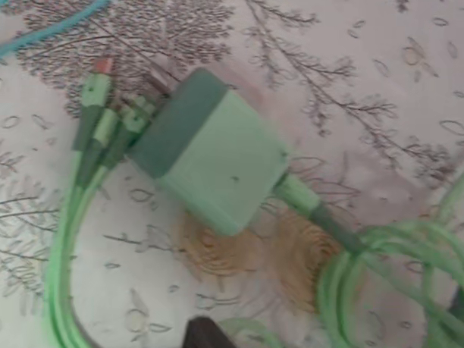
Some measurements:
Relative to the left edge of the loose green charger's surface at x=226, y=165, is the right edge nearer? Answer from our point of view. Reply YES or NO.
NO
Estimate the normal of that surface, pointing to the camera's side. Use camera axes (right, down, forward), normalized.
[0.32, 0.01, -0.95]
